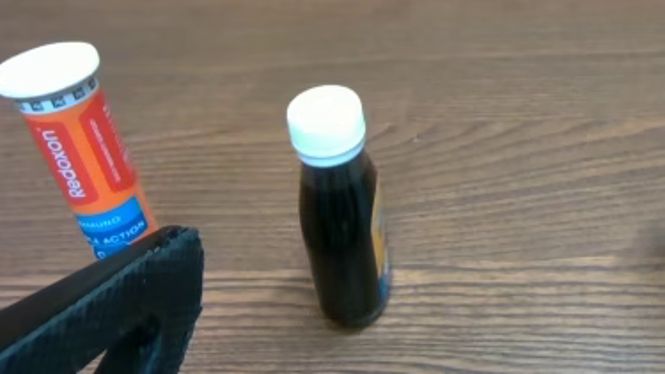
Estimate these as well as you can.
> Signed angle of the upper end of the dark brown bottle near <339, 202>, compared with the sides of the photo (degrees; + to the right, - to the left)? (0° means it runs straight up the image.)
-10
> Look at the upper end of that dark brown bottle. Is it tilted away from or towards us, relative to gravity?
away
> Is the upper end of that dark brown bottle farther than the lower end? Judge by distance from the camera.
no
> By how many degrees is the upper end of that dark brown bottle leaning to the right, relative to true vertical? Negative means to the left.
1
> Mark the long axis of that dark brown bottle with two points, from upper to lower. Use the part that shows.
<319, 87> and <362, 326>
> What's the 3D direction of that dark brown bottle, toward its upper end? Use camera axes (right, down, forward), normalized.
[-0.17, -0.82, -0.55]
